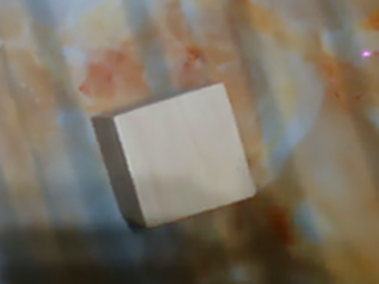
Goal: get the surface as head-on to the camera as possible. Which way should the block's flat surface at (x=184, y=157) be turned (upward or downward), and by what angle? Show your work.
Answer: Normal (right, down, forward): x=0.31, y=0.01, z=-0.95
Result: turn it 2 degrees up
